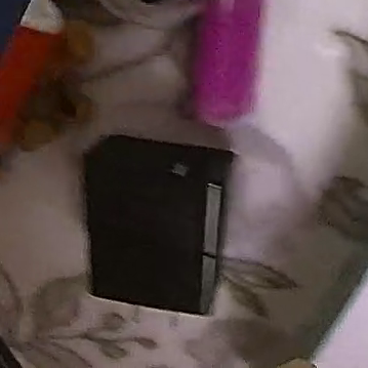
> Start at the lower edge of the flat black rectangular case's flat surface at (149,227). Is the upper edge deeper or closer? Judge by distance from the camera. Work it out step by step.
Normal (right, down, forward): (-0.17, 0.42, -0.89)
Result: closer
